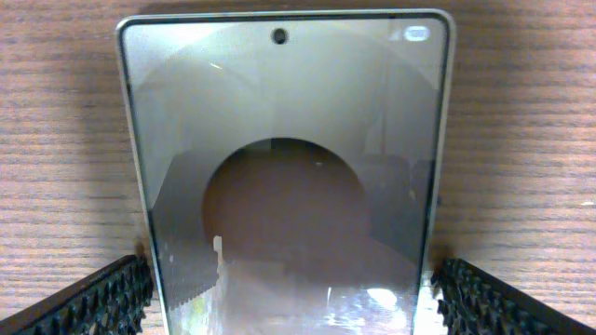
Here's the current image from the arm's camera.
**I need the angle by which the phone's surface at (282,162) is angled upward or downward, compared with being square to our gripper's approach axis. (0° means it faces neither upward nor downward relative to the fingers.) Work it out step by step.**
Normal (right, down, forward): [-0.03, 0.32, -0.95]
Fingers: [0.01, -0.44, 0.90]
Result: Up by 7°

